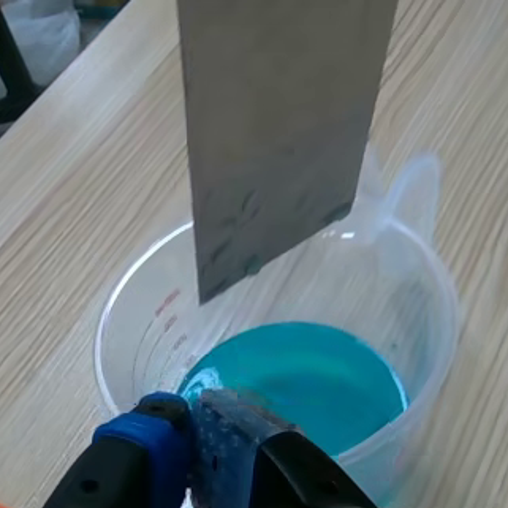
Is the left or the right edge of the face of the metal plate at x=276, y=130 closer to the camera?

left

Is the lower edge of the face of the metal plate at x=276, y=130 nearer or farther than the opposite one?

farther

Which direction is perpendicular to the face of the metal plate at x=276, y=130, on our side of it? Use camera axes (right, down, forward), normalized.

[0.62, 0.57, -0.55]

